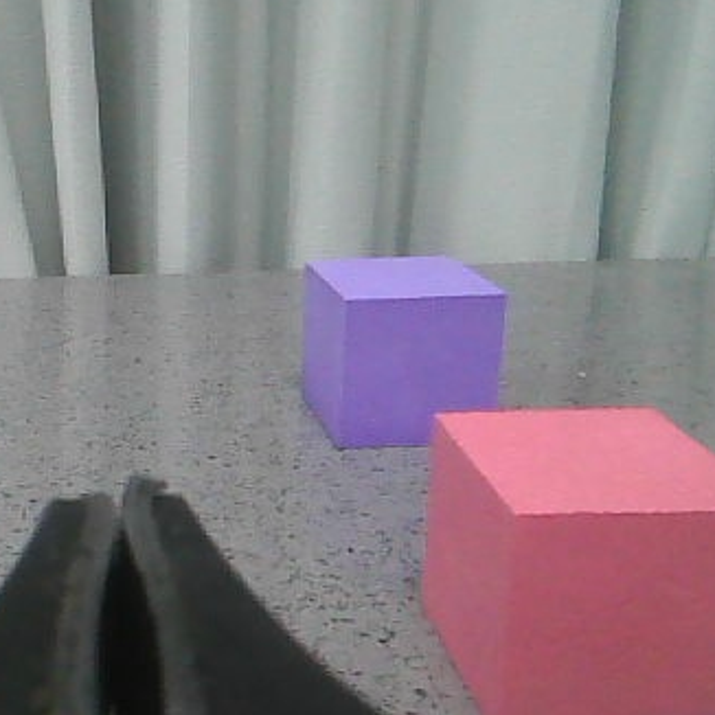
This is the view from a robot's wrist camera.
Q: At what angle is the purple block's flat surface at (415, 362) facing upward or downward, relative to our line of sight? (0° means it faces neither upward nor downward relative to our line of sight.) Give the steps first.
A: Normal (right, down, forward): x=0.27, y=0.33, z=-0.90
Result: 21° downward
